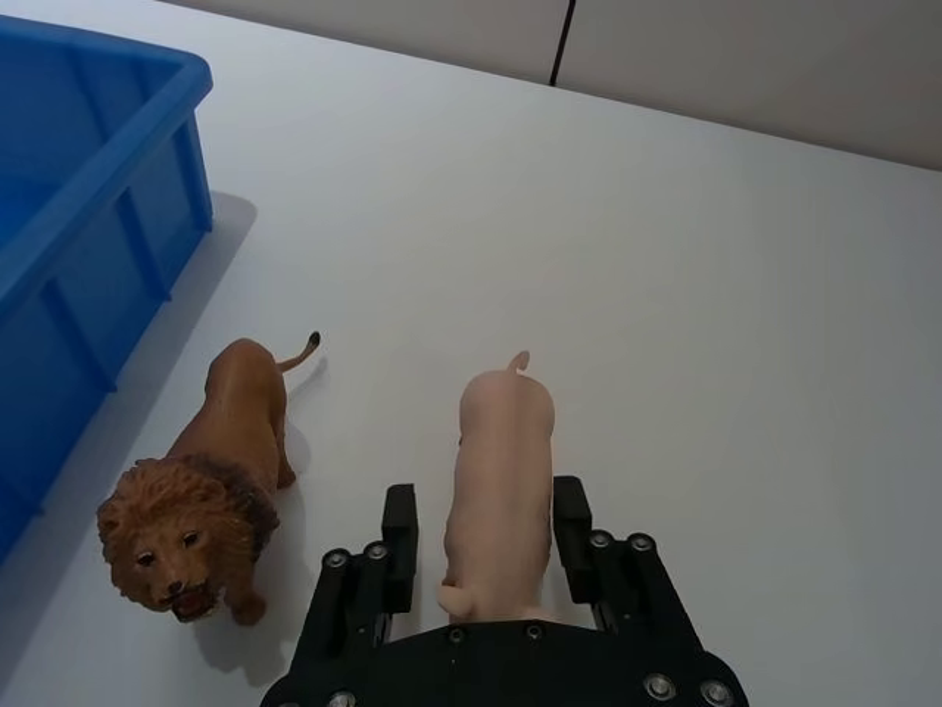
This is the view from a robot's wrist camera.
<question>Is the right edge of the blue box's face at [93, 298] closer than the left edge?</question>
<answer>No</answer>
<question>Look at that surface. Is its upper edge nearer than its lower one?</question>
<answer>Yes</answer>
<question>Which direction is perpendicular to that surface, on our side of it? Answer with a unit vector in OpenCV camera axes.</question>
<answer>(0.97, 0.20, 0.13)</answer>
